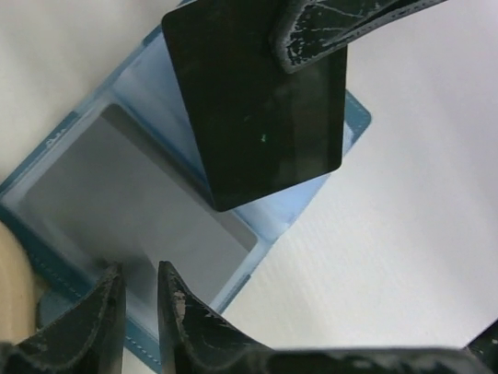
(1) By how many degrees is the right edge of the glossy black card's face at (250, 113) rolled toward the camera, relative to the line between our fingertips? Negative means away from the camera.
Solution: -7
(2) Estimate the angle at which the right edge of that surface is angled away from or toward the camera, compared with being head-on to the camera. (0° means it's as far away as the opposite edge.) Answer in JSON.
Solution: {"direction": "away", "degrees": 21}
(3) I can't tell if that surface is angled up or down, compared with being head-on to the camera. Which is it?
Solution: Down
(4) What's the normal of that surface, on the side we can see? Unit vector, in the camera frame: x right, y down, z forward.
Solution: [0.31, 0.59, -0.74]
